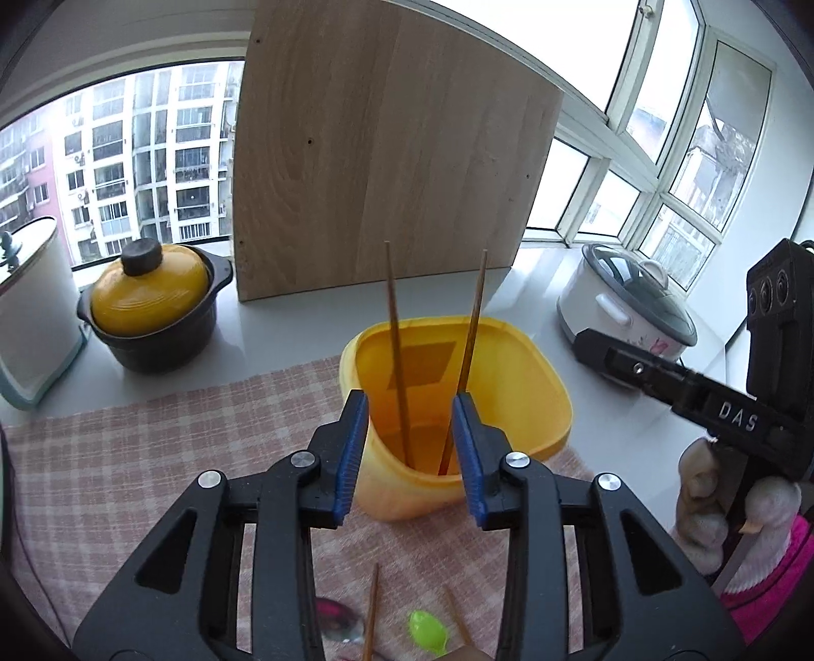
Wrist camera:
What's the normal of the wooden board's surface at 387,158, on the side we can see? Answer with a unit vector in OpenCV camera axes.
x=0.52, y=0.58, z=-0.62
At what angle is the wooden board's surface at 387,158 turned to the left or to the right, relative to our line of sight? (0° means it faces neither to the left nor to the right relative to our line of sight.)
Right by 29°
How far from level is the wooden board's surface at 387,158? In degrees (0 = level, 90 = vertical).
83°
